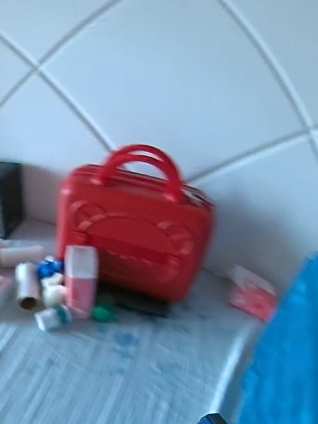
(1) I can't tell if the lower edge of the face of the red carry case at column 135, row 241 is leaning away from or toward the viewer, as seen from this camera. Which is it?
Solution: Away.
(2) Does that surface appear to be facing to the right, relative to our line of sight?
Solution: No.
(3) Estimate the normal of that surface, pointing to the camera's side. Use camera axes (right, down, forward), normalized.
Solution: (-0.08, 0.39, -0.92)
